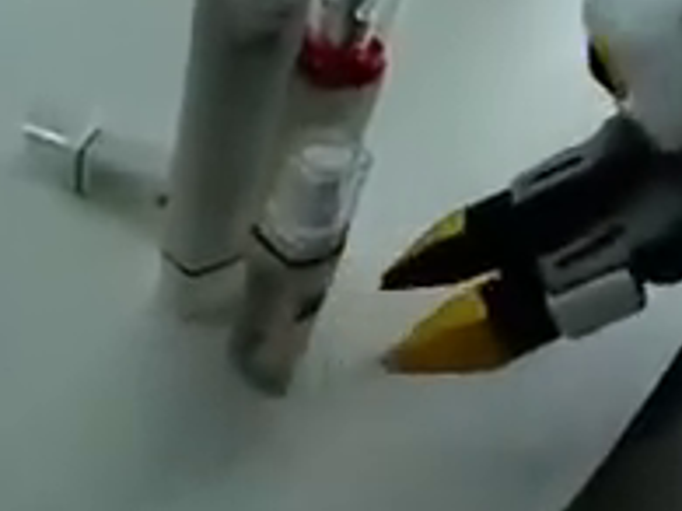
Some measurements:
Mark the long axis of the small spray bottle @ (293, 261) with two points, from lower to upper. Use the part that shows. (253, 388) and (332, 132)
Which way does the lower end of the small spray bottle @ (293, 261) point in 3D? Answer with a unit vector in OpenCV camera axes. [-0.26, 0.75, 0.61]
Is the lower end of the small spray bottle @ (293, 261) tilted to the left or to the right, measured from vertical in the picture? left
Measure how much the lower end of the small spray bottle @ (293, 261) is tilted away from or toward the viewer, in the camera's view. 41 degrees away
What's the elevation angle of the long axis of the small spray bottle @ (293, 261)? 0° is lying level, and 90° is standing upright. 85 degrees
